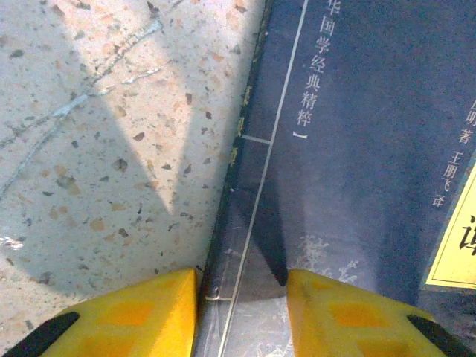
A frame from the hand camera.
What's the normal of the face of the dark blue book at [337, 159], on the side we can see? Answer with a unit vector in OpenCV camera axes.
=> [0.25, 0.24, -0.94]
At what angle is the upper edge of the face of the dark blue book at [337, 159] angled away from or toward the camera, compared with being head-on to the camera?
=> 12 degrees toward
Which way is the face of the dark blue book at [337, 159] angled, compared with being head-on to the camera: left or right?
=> right
